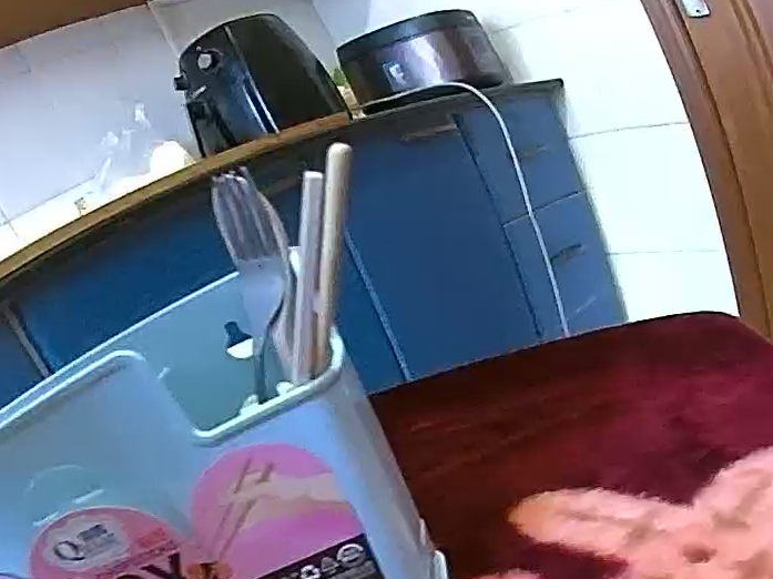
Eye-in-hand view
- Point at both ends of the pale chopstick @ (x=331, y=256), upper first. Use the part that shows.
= (x=341, y=143) and (x=321, y=371)
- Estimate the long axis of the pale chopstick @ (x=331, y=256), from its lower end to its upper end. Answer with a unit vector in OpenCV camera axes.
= (0.13, -0.83, -0.55)
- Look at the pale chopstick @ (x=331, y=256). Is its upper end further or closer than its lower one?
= Closer
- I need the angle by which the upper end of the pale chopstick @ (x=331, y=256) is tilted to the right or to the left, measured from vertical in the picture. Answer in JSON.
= {"direction": "right", "degrees": 5}
